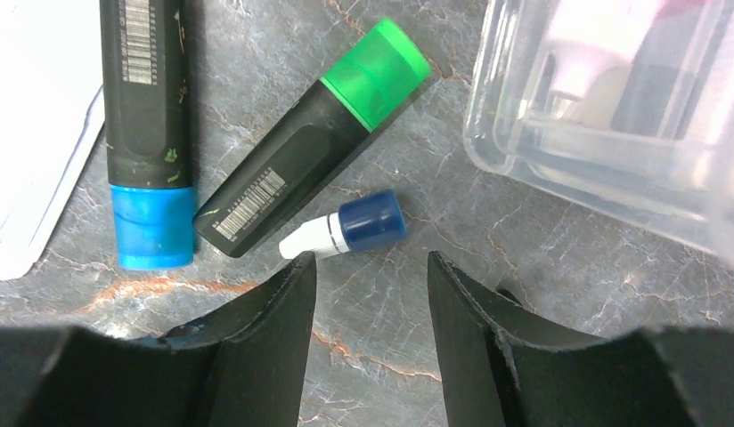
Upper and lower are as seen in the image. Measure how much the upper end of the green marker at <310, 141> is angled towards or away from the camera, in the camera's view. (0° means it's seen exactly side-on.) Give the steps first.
Ends: upper <409, 39>; lower <212, 243>
Axis, lower to upper (right, down, forward): (0.71, -0.69, -0.15)
Result: 8° towards
